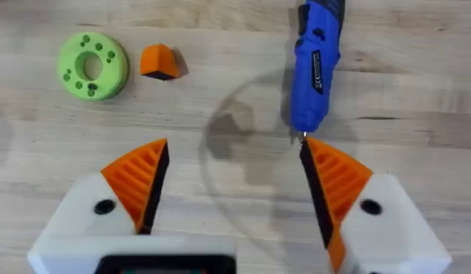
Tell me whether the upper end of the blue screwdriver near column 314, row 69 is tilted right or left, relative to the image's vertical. Right
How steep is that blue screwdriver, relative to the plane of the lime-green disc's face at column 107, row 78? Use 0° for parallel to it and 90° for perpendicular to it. 3 degrees
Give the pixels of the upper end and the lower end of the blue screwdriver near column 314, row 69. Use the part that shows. column 324, row 0 and column 305, row 132
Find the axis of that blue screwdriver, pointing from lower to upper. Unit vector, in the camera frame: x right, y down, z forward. x=0.13, y=-0.99, z=-0.07
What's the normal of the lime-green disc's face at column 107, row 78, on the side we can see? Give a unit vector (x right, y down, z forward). x=-0.06, y=0.12, z=-0.99
